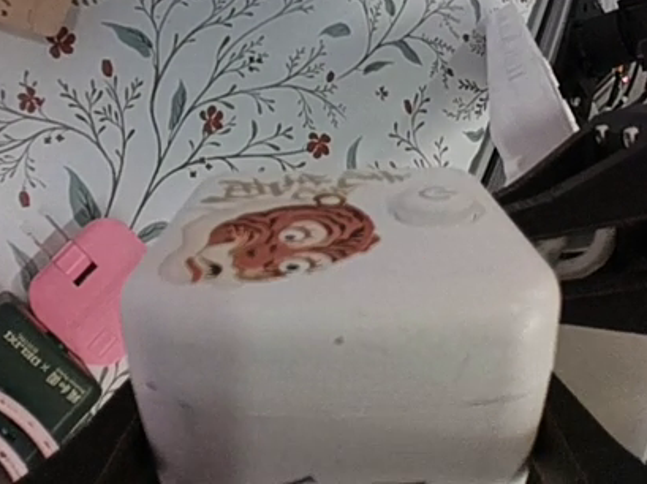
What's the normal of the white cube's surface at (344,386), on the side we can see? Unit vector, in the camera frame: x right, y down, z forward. x=-0.03, y=0.37, z=-0.93
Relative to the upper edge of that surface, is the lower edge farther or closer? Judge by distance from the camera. Farther
